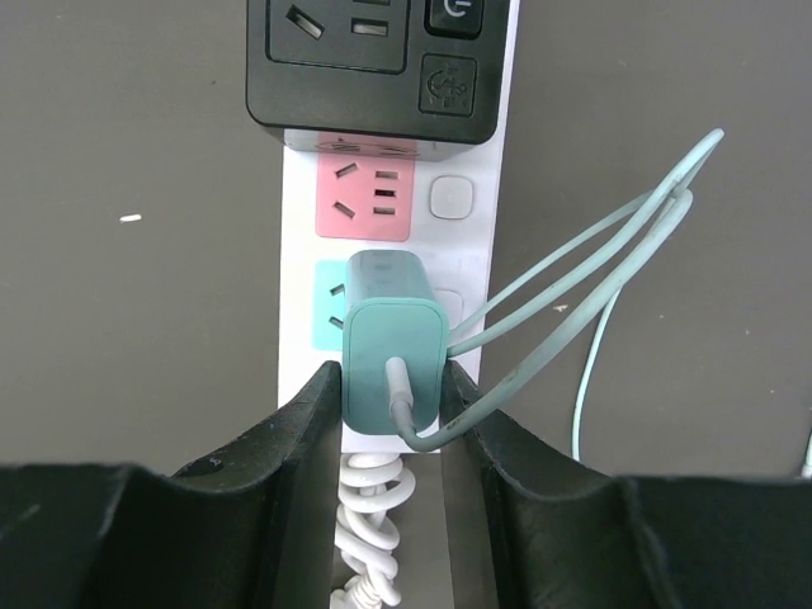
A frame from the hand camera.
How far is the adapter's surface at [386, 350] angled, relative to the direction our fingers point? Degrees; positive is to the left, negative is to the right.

-2

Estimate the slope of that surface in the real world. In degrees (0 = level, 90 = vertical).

6 degrees.

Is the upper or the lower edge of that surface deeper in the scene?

Lower.

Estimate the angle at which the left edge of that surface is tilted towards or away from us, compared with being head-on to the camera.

Towards by 1 degree.

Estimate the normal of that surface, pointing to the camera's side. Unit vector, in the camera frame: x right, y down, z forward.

x=0.05, y=0.28, z=-0.96

